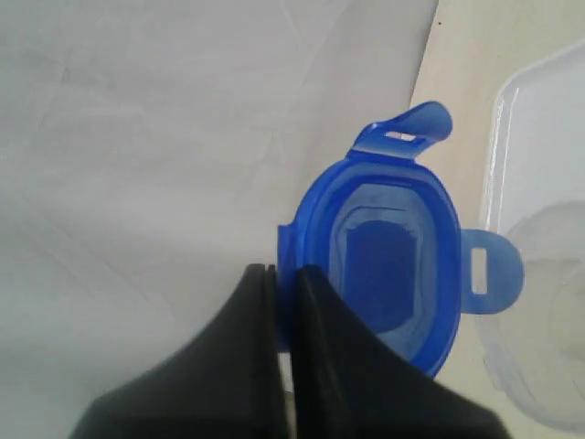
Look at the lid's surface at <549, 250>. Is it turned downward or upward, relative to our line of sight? Upward
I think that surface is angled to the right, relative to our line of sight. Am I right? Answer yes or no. No
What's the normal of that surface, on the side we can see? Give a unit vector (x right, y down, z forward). (-0.91, -0.27, -0.31)
